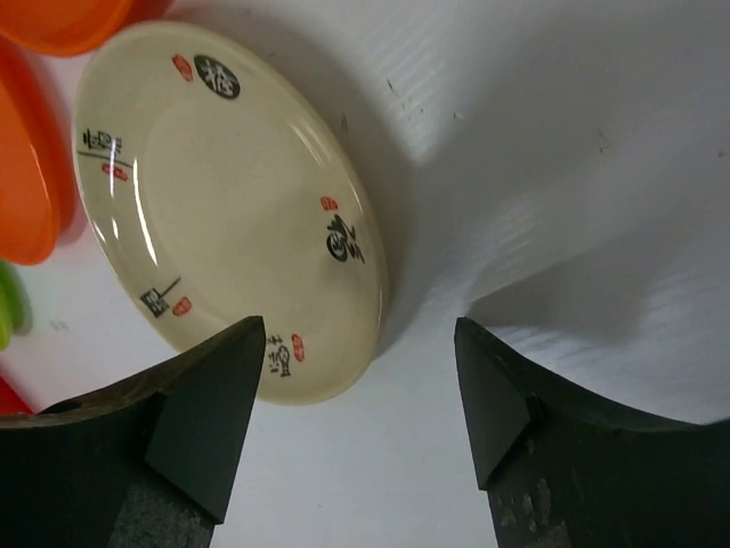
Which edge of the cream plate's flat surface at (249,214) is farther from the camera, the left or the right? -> the left edge
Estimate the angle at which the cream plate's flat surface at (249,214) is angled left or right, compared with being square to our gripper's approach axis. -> left by 29 deg
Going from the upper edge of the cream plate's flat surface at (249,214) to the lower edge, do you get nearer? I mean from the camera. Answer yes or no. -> no
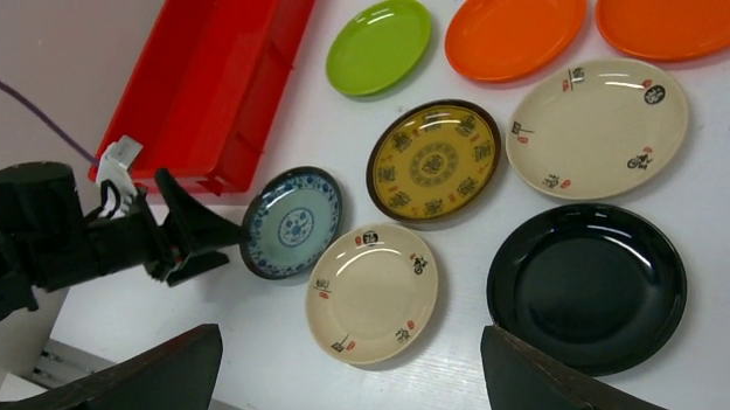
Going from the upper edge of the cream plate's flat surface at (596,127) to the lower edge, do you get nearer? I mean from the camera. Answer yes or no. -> yes
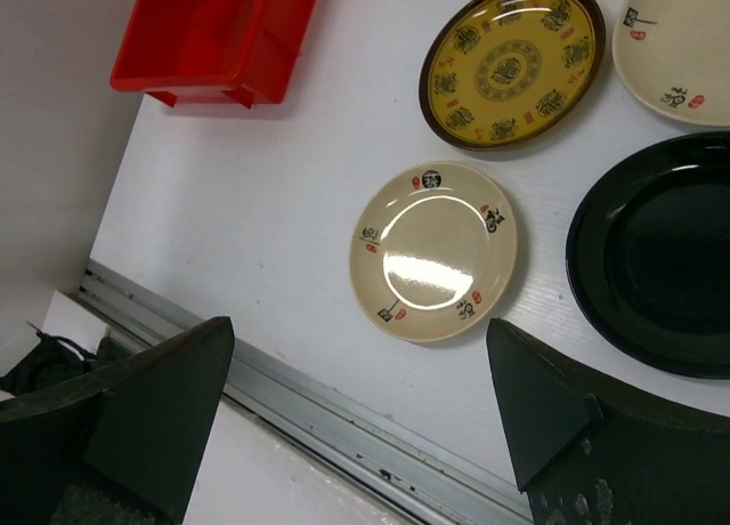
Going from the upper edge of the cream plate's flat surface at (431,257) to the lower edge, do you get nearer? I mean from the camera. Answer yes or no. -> yes
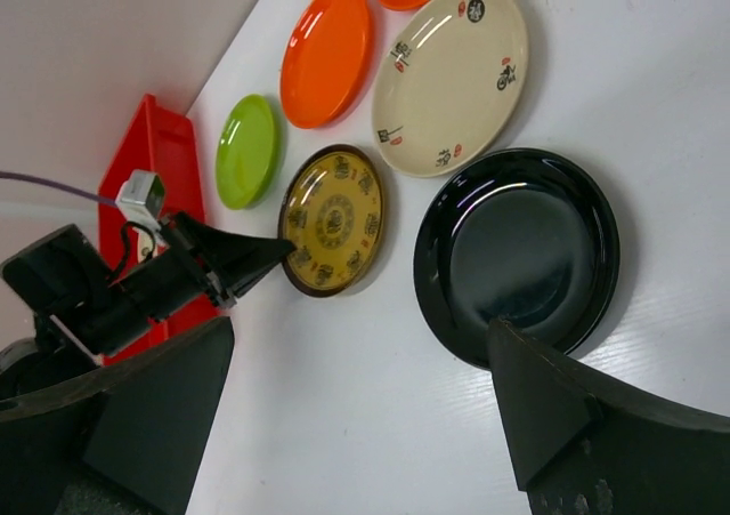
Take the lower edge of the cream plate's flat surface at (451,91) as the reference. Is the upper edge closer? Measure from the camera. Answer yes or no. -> no
